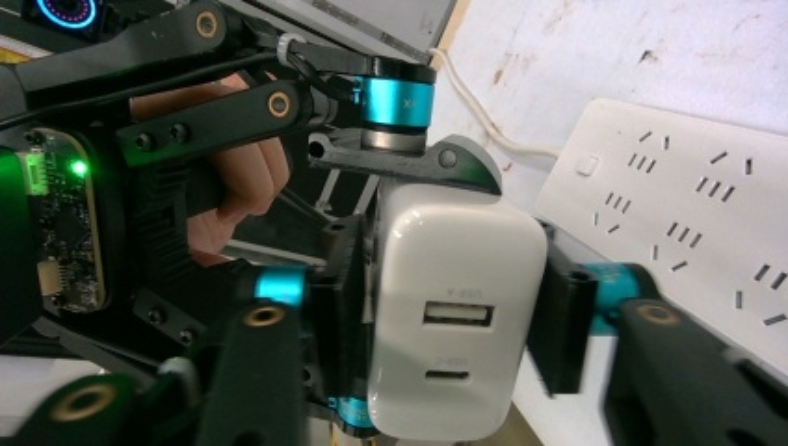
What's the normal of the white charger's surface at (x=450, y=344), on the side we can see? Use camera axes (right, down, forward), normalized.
(-0.01, 0.34, -0.94)
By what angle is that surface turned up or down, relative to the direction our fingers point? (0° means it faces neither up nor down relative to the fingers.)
2 degrees down.
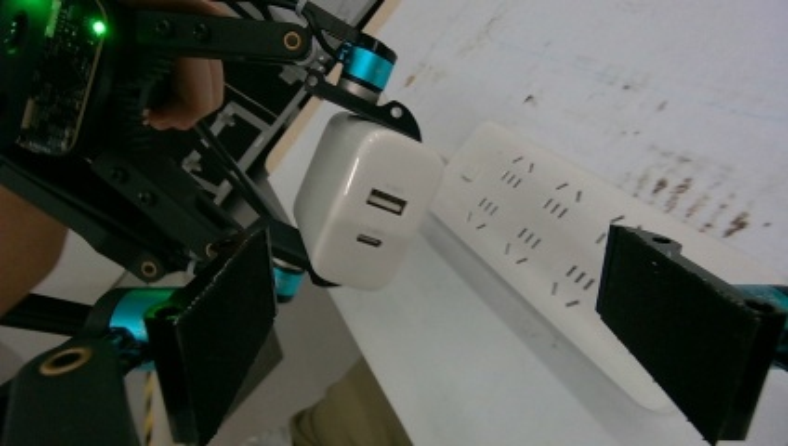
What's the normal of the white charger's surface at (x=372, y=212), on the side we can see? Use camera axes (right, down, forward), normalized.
(0.26, 0.37, -0.89)
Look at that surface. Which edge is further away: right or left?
The right edge.
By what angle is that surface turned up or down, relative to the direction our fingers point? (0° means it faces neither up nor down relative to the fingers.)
5 degrees down.
